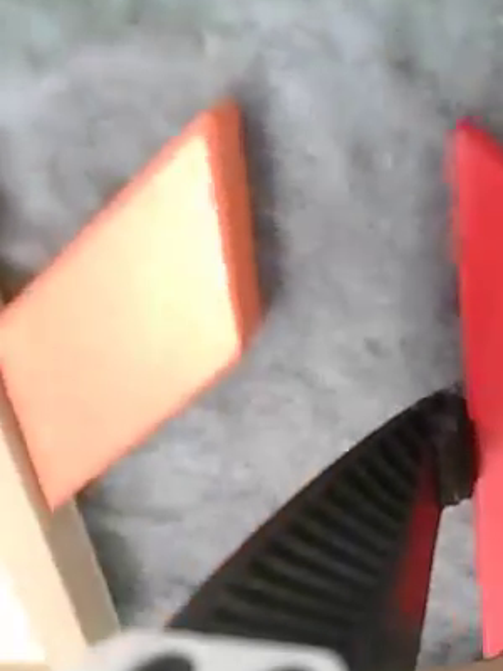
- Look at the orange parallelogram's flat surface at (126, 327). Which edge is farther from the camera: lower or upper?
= the lower edge
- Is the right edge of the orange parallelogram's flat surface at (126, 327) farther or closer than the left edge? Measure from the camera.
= closer
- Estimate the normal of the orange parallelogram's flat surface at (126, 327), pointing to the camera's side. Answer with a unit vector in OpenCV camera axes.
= [-0.34, 0.53, -0.77]
